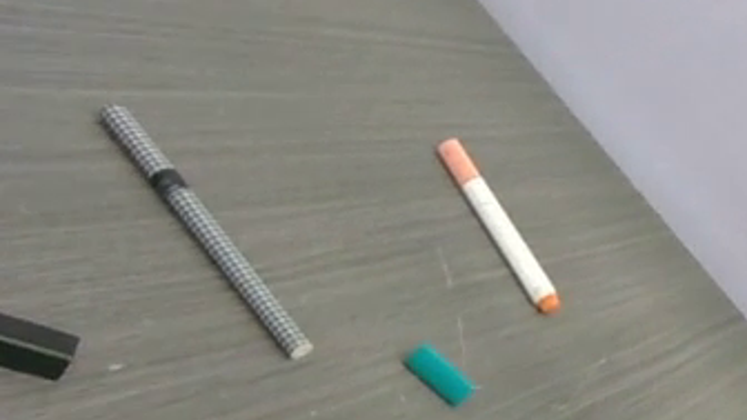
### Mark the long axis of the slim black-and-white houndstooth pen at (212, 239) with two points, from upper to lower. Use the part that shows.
(107, 107) and (304, 355)

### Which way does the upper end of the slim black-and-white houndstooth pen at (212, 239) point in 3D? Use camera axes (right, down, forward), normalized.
[-0.50, -0.74, 0.44]

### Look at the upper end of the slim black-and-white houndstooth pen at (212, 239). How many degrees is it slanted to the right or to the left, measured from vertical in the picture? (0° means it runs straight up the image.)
38° to the left

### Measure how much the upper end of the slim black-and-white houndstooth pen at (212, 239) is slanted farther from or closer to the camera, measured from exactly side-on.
29° farther from the camera

